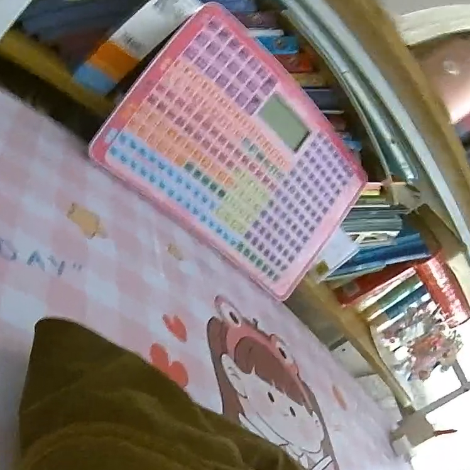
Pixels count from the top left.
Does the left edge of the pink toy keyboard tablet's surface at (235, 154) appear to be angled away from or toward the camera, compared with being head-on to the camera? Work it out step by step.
Normal (right, down, forward): x=0.55, y=0.25, z=-0.80
Result: toward
